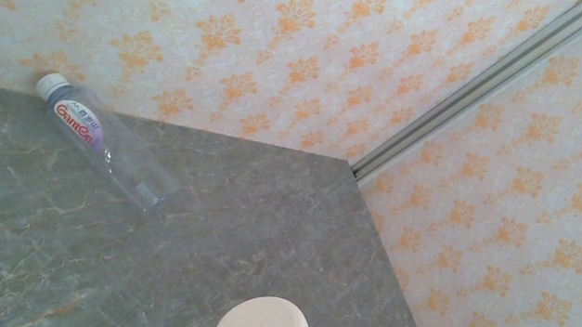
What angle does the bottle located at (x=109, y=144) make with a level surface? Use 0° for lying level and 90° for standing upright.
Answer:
3°
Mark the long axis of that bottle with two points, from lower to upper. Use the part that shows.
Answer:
(x=162, y=201) and (x=45, y=76)
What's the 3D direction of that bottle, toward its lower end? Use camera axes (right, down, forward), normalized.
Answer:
x=0.64, y=0.76, z=0.08
